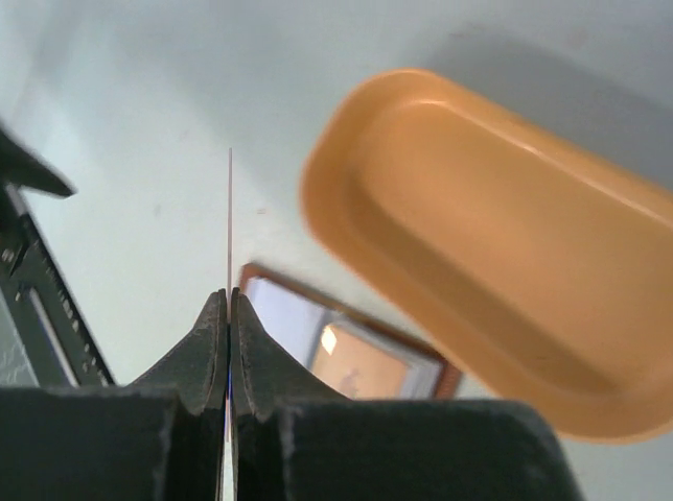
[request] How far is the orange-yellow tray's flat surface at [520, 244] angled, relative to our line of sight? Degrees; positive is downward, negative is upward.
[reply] 0
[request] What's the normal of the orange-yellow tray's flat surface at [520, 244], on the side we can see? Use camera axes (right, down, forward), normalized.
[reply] x=-0.45, y=0.02, z=-0.90
